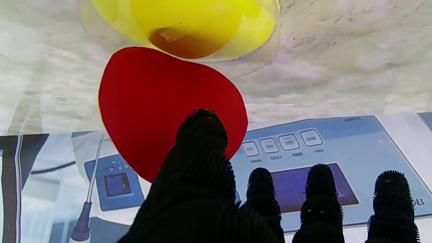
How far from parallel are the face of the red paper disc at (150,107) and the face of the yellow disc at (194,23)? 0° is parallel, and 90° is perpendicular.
86°
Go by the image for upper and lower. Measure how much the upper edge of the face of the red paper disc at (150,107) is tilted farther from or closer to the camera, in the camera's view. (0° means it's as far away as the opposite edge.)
Farther by 11°
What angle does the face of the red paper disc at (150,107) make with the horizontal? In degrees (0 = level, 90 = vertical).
85°
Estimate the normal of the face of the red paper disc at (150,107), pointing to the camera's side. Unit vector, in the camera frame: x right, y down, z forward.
x=0.32, y=-0.13, z=-0.94
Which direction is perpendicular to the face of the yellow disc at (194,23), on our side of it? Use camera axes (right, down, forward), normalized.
x=-0.02, y=0.97, z=-0.22
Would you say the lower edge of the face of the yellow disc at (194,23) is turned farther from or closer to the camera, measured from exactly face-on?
Farther
